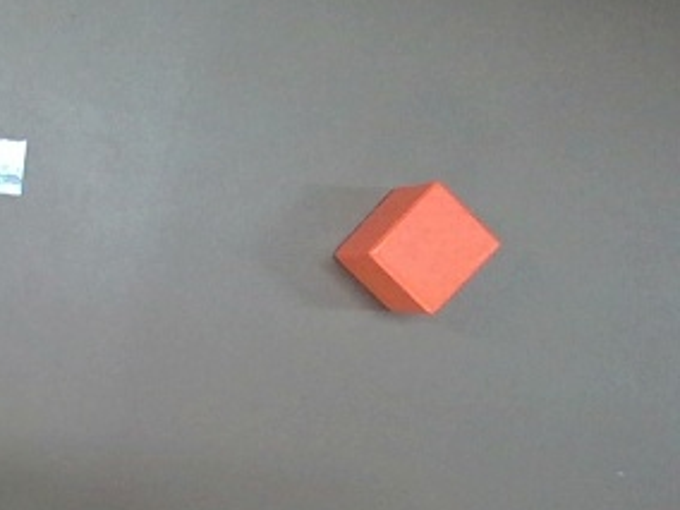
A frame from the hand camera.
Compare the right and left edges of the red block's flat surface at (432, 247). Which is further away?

The right edge

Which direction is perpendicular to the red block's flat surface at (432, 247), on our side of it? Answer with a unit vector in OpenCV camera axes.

[0.35, 0.00, -0.94]

